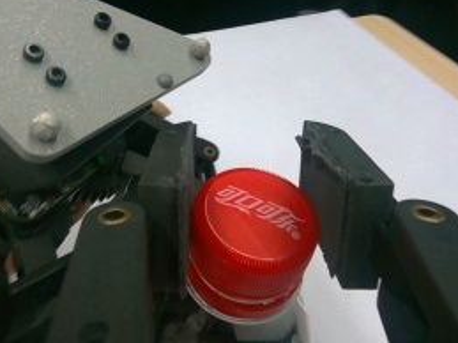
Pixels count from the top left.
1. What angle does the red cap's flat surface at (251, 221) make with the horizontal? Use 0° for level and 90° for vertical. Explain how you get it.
Normal (right, down, forward): [0.13, -0.68, -0.72]
Up: [0.08, -0.64, -0.76]
Result: 5 deg
